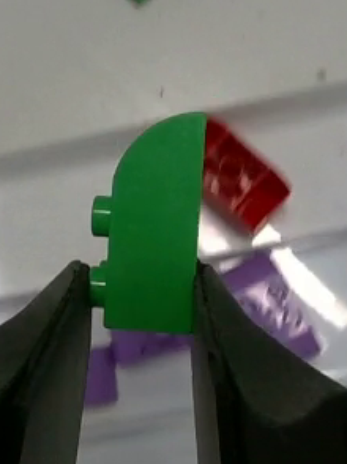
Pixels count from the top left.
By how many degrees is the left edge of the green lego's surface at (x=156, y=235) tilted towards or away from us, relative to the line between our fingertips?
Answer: 2 degrees away from us
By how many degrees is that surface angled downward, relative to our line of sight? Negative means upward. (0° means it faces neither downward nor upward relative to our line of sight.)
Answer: -3
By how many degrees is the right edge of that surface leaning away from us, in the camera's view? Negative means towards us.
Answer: -3
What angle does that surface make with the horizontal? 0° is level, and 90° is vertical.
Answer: 5 degrees
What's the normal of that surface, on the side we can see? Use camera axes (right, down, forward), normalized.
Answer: [-0.03, -0.05, -1.00]
